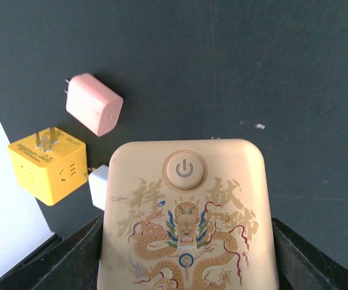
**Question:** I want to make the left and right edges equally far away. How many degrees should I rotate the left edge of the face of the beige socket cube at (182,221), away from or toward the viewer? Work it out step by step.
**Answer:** Normal (right, down, forward): [-0.10, -0.32, -0.94]
Result: Turn it 4° toward the viewer.

